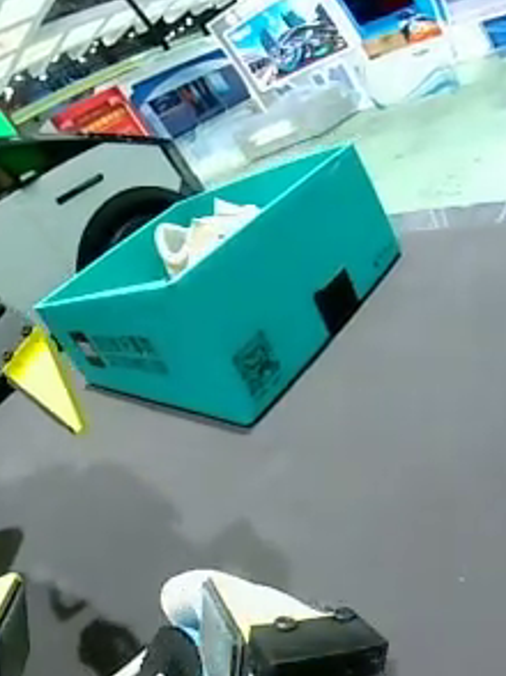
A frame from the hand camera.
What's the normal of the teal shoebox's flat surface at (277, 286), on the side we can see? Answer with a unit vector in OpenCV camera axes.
[0.66, 0.04, -0.75]
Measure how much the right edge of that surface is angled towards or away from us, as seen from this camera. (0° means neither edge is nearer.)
Away from us by 44 degrees.
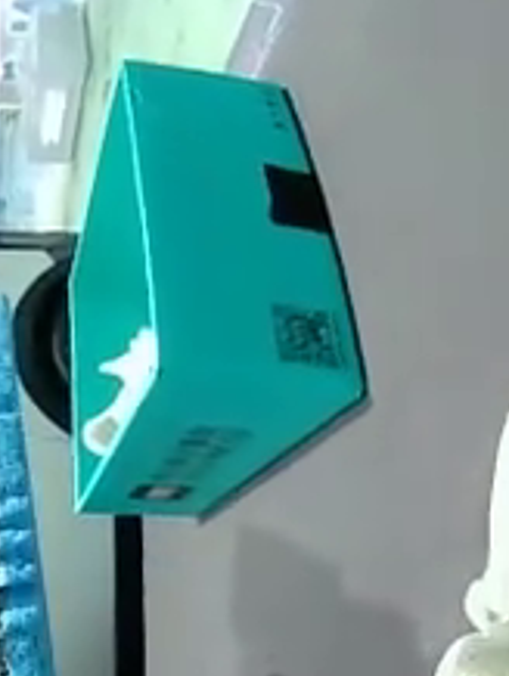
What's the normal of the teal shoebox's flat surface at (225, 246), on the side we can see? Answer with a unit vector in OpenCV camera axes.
[0.37, -0.46, -0.80]
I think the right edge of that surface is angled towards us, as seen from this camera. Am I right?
No.
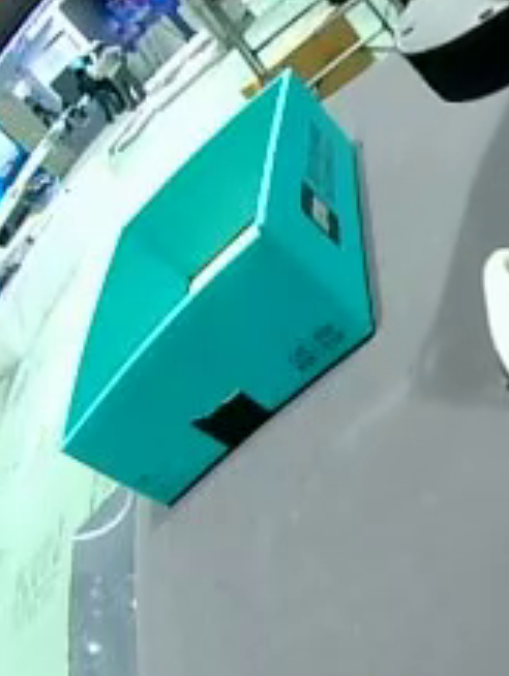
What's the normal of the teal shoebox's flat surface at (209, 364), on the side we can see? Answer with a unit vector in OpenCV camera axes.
[0.01, 0.64, -0.77]
